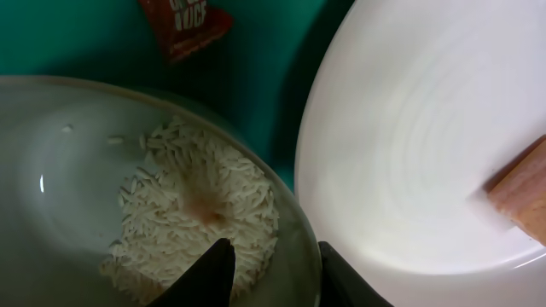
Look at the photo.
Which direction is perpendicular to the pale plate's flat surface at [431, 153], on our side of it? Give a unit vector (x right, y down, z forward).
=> (0.09, 0.42, -0.90)
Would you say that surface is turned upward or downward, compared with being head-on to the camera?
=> downward
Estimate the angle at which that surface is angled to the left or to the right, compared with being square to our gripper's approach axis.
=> 5° to the right
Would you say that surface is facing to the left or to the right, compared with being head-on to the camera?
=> to the right
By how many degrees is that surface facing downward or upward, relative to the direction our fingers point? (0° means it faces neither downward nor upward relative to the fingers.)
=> 1° upward
